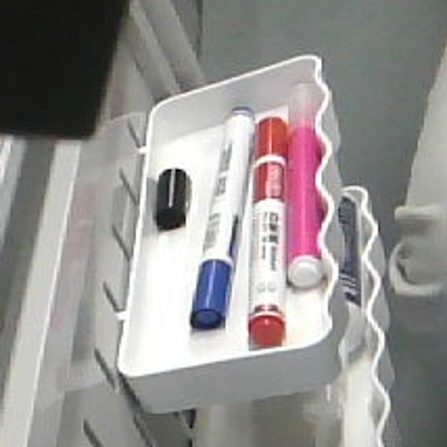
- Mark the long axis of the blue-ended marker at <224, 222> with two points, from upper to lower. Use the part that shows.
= <244, 107> and <206, 330>
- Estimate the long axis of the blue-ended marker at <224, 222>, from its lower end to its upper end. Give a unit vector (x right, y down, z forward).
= (0.09, -0.67, 0.74)
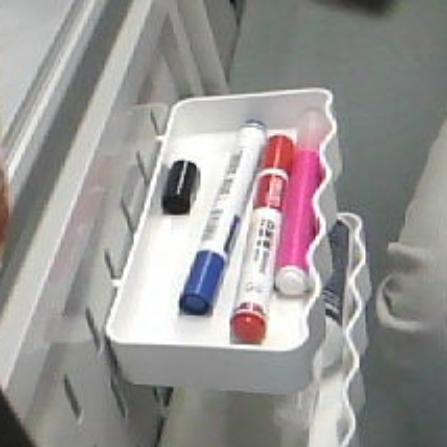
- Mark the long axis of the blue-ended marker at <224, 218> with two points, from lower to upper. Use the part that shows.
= <191, 315> and <258, 121>
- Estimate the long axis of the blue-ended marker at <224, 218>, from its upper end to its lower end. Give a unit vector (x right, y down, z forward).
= (-0.21, 0.64, -0.74)
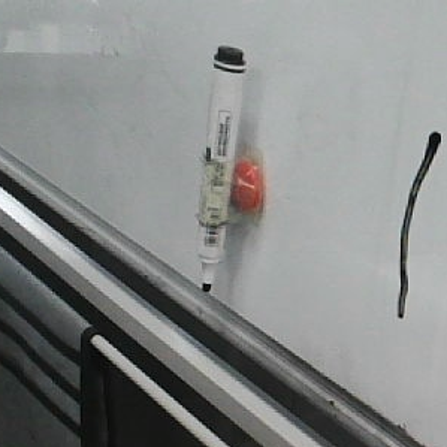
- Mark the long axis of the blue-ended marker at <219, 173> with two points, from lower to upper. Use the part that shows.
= <205, 290> and <232, 47>
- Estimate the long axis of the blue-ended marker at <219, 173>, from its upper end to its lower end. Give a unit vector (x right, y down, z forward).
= (-0.13, 0.90, 0.42)
